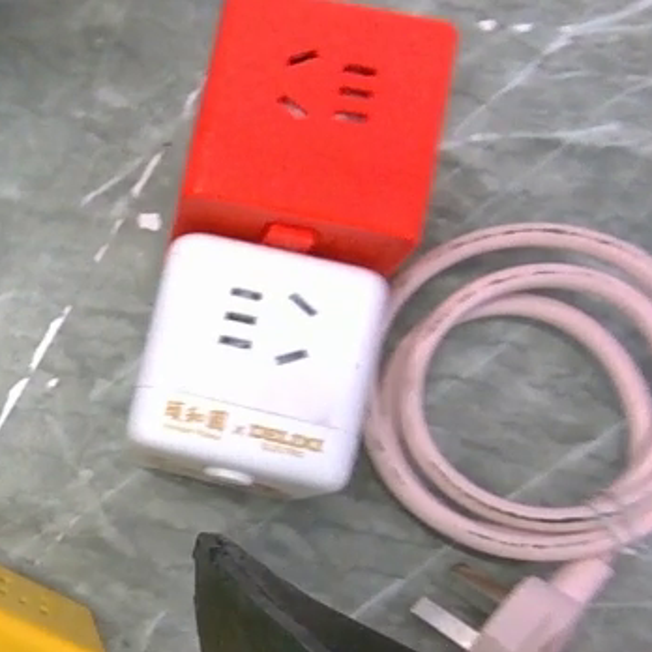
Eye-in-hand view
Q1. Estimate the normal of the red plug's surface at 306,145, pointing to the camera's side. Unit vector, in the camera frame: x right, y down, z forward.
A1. [0.26, -0.23, -0.94]

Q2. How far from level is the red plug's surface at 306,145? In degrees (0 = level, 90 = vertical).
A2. 5°.

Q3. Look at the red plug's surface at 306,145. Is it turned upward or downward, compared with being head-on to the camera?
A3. Up.

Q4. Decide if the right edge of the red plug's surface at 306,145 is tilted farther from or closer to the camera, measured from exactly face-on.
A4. Farther.

